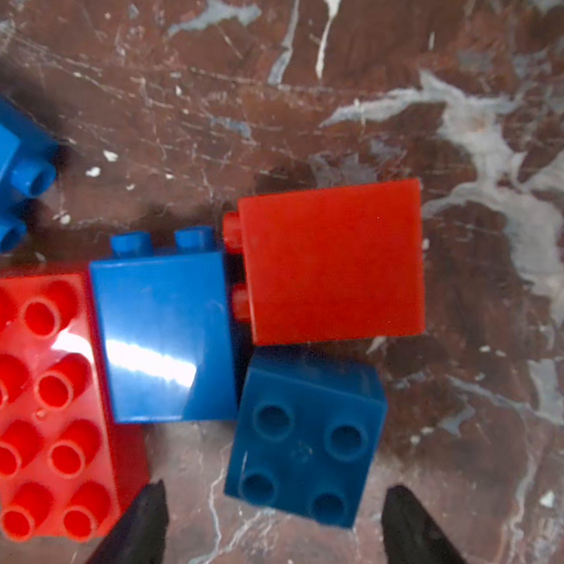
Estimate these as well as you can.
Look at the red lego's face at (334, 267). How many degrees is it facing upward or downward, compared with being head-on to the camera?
12° down.
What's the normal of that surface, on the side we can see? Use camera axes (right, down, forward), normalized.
[-0.08, 0.25, -0.97]
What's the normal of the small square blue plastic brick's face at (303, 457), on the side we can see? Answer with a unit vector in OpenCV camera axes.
[-0.08, 0.21, -0.97]
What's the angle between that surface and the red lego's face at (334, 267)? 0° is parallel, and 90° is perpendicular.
2°.
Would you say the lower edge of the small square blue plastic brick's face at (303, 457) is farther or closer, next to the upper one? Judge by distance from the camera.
Farther.
